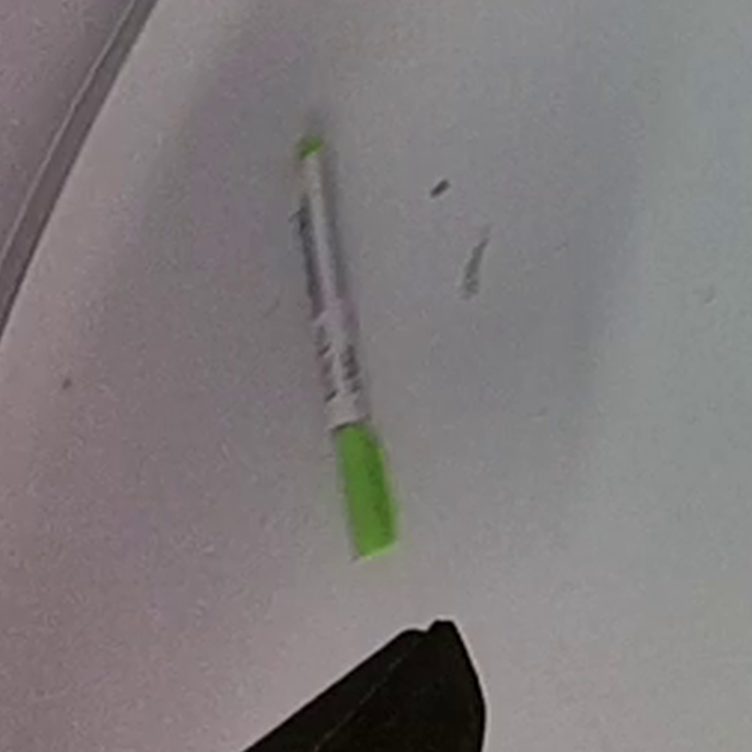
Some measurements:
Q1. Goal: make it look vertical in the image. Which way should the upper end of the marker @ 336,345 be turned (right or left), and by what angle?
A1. Turn it right by 10 degrees.

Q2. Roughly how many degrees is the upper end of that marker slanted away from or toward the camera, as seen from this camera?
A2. Away from the camera by 17 degrees.

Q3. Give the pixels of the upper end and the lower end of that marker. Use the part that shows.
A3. 307,135 and 381,553

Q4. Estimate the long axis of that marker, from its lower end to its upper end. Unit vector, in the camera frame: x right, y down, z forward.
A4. x=-0.18, y=-0.95, z=0.25

